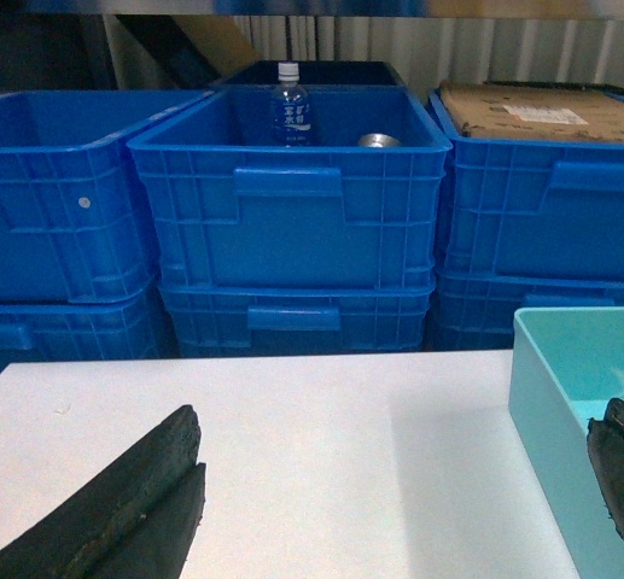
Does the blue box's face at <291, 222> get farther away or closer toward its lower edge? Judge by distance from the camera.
Farther away
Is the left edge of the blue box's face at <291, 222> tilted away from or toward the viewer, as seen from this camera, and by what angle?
Away by 7°
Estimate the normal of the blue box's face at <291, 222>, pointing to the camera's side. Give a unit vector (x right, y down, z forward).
[-0.07, 0.53, -0.85]
